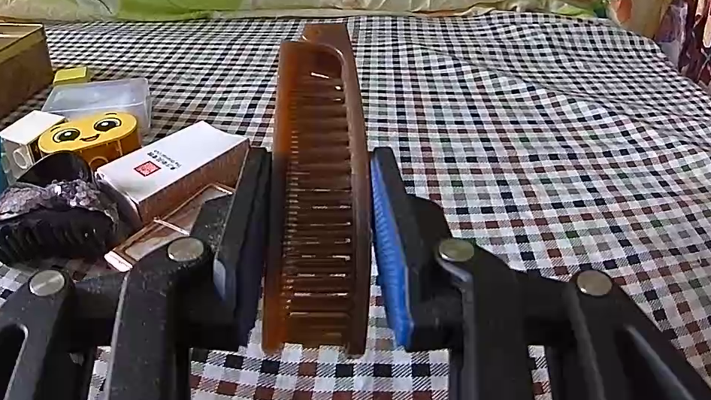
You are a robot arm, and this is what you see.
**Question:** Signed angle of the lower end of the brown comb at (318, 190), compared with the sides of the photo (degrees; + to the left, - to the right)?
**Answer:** 0

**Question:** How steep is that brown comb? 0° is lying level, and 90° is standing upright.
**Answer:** 31°

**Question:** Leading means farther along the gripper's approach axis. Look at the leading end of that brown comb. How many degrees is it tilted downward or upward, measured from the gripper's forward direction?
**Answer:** 35° upward

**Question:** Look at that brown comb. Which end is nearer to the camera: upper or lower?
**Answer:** the lower end

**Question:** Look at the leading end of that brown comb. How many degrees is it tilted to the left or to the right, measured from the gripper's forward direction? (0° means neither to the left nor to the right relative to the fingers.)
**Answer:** 0°

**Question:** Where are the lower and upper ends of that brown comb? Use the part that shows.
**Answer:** (320, 355) and (317, 23)

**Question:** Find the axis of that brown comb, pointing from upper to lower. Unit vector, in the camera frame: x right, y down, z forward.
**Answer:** (0.05, 0.94, -0.35)

